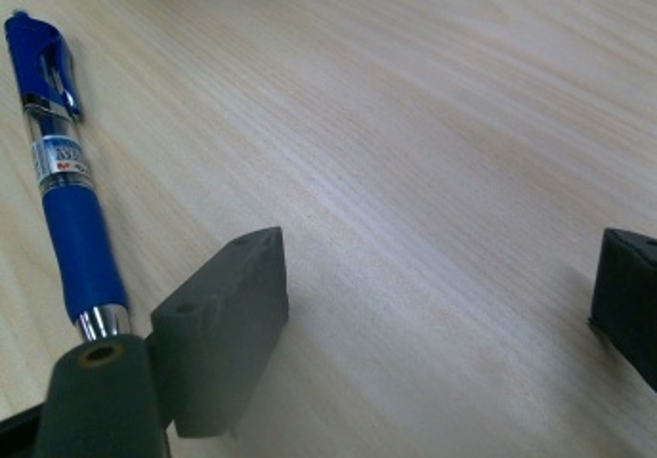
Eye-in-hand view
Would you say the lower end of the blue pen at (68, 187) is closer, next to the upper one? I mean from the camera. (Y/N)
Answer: Y
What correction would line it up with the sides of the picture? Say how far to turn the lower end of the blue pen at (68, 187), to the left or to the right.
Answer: Turn it to the left by 13 degrees.
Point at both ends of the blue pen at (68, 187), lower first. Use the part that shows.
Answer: (102, 339) and (27, 12)
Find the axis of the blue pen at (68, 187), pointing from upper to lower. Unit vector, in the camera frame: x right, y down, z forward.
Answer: [0.41, 0.77, -0.49]
